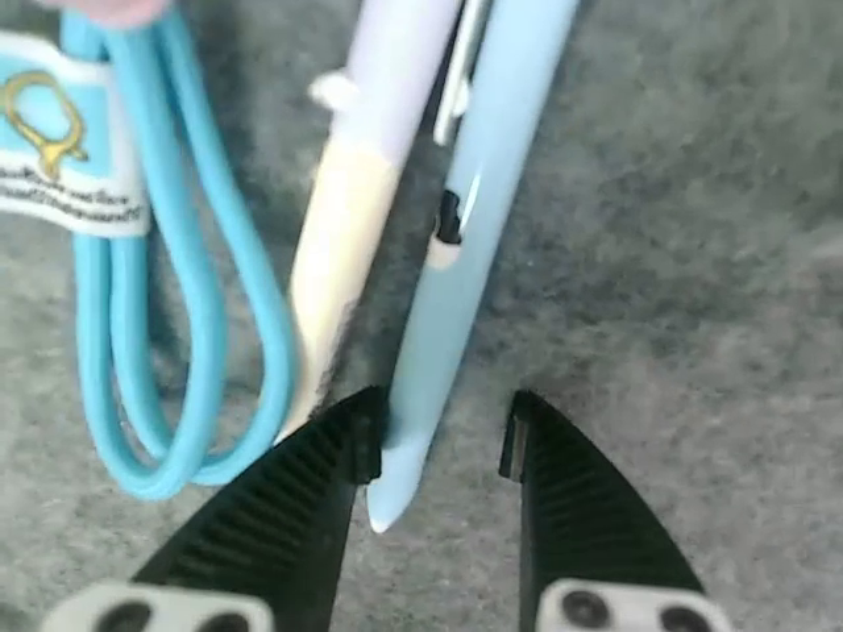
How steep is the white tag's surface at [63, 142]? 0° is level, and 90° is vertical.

1°

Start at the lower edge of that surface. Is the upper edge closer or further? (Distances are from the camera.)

closer

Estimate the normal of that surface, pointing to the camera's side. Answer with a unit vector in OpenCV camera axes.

x=-0.03, y=0.47, z=-0.88

